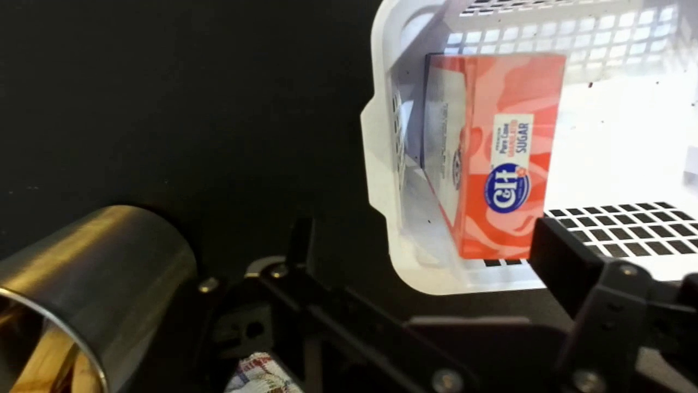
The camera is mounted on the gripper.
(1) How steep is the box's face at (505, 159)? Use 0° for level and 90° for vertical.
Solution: 2°.
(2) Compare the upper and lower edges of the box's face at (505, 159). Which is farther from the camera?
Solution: The lower edge.
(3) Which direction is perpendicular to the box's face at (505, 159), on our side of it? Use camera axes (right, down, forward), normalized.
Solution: [-0.09, 0.36, -0.93]
